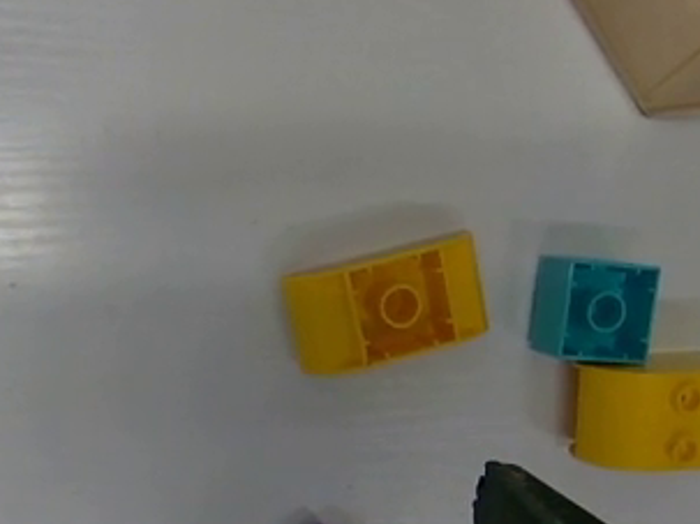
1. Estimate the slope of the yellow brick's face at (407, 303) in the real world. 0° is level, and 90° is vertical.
5 degrees
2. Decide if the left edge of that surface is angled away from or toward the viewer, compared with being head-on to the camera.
Toward
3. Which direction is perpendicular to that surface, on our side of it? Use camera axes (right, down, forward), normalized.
[0.34, -0.01, -0.94]
